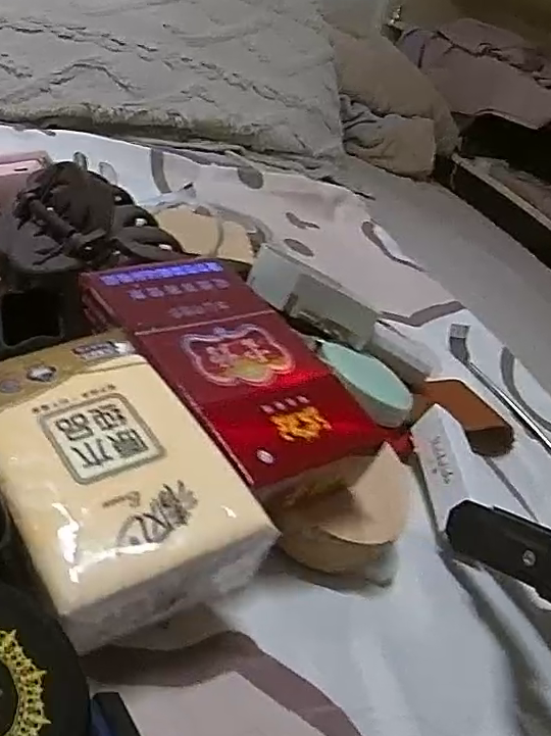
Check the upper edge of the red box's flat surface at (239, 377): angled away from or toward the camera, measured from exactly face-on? away from the camera
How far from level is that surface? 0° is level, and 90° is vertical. 9°
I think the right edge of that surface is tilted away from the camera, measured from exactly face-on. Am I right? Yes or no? yes
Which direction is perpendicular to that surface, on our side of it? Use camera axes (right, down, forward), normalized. [0.36, -0.73, -0.58]
